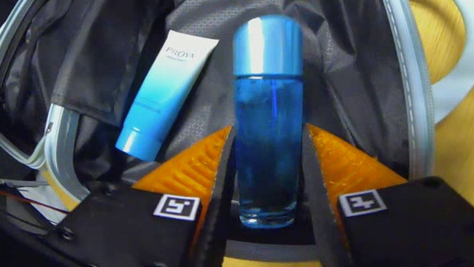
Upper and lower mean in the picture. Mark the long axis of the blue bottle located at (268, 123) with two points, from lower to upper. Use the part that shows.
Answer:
(267, 229) and (269, 14)
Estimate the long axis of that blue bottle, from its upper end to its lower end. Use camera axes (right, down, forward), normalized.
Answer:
[-0.01, 0.97, 0.25]
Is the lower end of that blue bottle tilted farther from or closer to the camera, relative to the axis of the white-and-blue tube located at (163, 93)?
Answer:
farther
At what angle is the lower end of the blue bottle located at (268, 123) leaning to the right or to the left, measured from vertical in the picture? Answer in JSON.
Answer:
{"direction": "none", "degrees": 0}
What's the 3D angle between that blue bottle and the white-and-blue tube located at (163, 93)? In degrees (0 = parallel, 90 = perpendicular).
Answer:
32°
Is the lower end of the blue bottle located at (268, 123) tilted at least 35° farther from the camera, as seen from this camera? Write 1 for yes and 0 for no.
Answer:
0
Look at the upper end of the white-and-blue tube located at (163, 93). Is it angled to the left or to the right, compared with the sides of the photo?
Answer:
right
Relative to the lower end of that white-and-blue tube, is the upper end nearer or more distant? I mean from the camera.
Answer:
more distant
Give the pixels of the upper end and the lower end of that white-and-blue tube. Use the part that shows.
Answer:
(197, 30) and (133, 157)
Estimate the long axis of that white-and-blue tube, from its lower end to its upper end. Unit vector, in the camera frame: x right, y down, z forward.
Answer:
[0.26, -0.94, 0.24]
